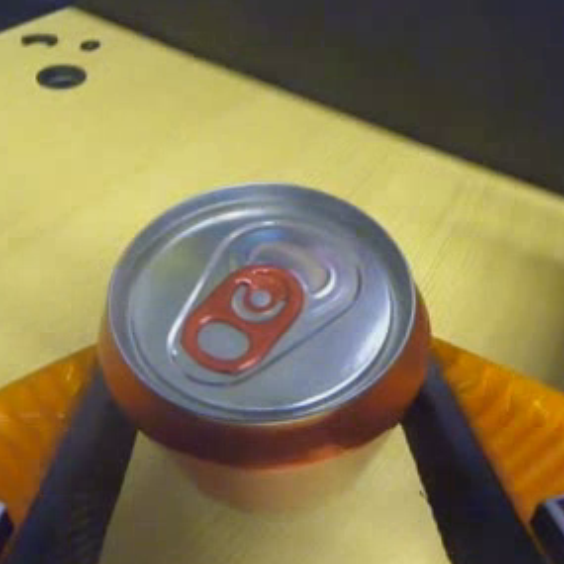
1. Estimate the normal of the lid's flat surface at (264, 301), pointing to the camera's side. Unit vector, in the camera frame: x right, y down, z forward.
[-0.05, -0.44, -0.90]
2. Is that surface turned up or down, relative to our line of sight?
up
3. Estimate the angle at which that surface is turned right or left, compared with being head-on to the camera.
4 degrees left
